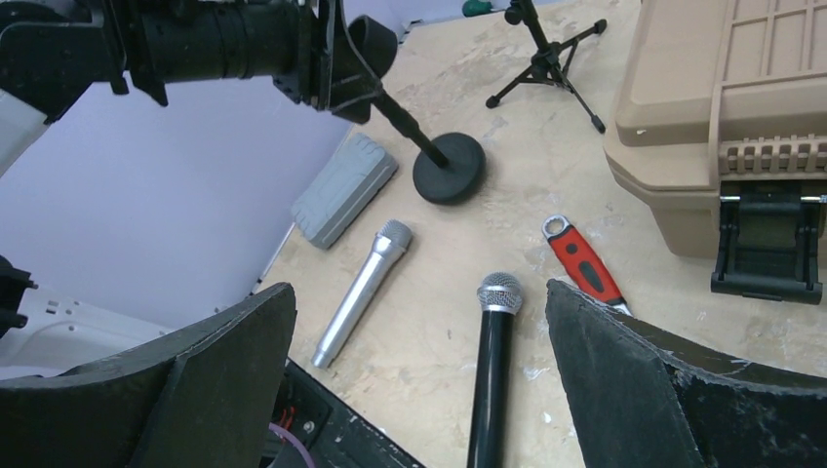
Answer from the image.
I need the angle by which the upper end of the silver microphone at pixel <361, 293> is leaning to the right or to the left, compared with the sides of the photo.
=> to the right by 31 deg
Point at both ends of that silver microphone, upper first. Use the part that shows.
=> <402, 223> and <316, 366>
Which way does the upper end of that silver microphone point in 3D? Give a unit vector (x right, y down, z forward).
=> [0.51, -0.86, 0.05]
